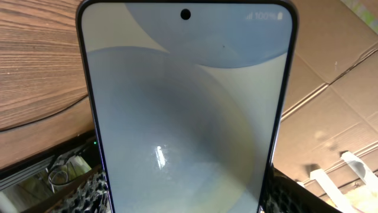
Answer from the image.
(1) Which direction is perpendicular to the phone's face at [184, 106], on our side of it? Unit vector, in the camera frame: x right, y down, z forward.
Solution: x=-0.02, y=0.35, z=-0.94
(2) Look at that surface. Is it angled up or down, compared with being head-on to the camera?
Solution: down
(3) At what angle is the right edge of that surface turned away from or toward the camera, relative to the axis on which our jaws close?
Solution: toward the camera by 1 degree
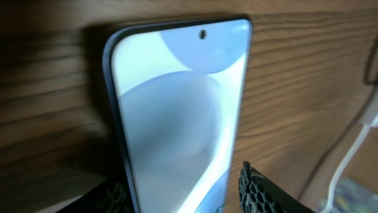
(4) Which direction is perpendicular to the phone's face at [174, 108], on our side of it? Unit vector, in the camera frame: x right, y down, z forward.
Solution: x=0.61, y=0.37, z=-0.70
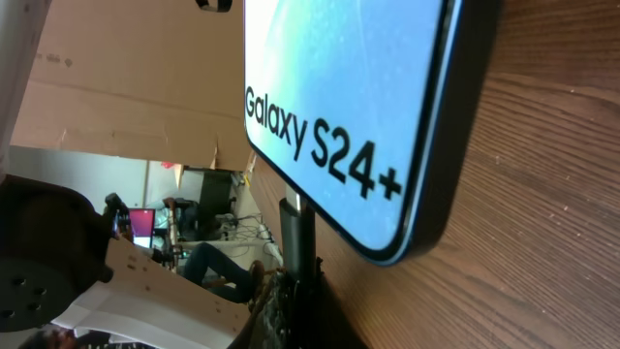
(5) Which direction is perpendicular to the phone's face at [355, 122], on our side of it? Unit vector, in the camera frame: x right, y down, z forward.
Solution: x=-0.88, y=0.07, z=-0.48
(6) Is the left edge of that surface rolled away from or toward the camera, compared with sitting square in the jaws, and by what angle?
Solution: away from the camera by 61 degrees
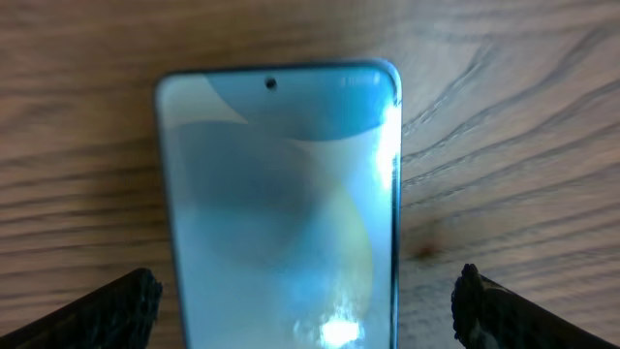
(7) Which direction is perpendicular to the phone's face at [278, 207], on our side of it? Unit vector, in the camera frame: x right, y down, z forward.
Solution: x=-0.07, y=0.19, z=-0.98
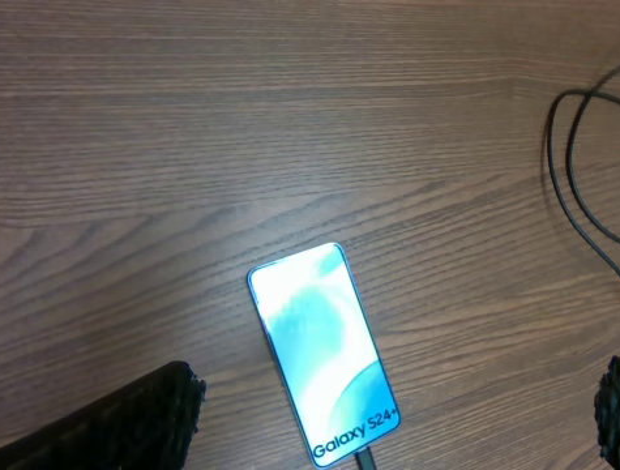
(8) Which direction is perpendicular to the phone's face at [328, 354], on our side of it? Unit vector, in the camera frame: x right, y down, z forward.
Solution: x=0.17, y=-0.13, z=-0.98
